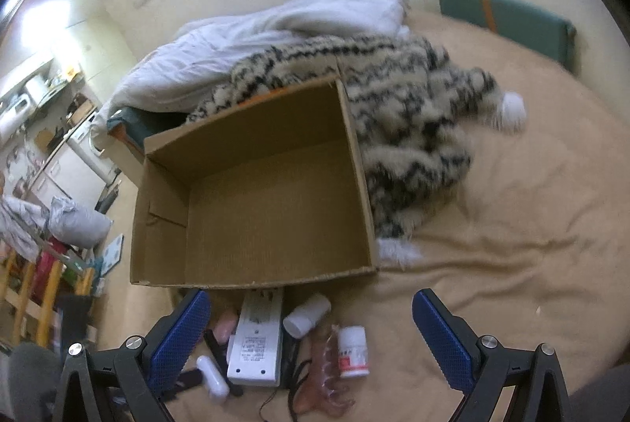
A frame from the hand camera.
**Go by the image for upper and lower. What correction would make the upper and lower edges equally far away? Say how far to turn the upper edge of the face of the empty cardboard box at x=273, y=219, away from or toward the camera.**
turn it 18° toward the camera

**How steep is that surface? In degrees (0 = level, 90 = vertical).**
17°

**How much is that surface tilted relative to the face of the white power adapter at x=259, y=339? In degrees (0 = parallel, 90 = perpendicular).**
44°

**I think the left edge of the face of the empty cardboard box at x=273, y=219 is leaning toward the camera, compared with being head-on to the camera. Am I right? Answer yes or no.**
no

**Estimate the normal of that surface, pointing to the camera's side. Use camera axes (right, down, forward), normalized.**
(-0.29, -0.31, -0.90)

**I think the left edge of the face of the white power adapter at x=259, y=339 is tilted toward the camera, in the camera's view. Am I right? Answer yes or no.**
no

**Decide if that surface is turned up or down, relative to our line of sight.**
up

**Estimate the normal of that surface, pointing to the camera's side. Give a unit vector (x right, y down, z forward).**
(-0.09, -0.89, -0.45)

